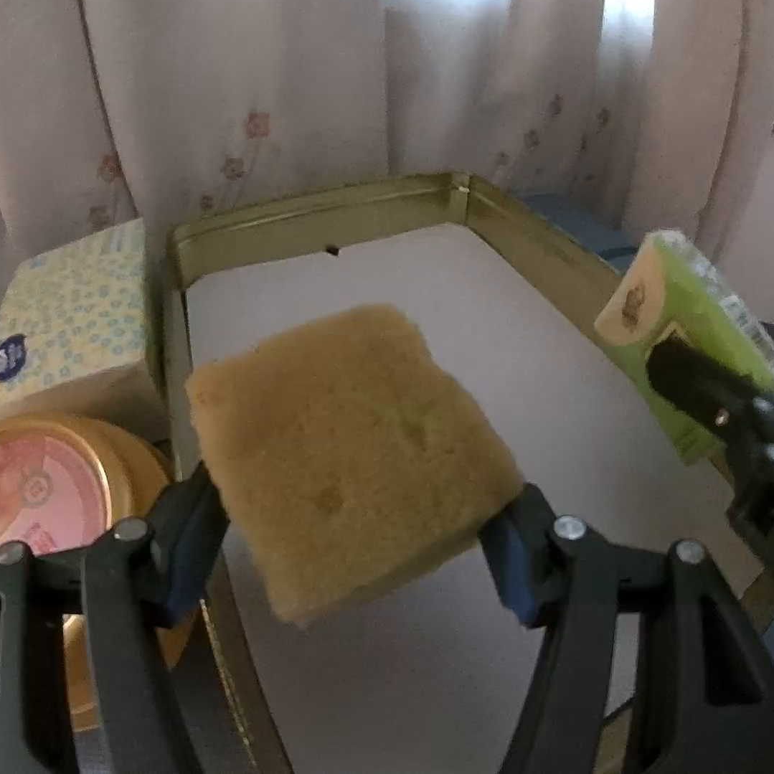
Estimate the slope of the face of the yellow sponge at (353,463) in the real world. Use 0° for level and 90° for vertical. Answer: 11°
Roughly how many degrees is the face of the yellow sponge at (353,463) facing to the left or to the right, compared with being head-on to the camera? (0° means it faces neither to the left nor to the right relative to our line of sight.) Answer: right by 1°
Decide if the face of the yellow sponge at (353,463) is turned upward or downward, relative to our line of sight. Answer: up
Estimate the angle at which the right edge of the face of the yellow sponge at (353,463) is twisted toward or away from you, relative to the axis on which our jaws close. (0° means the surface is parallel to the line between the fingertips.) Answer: 0°
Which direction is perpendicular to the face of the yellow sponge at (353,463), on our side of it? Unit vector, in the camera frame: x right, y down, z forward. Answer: [0.08, -0.49, -0.87]
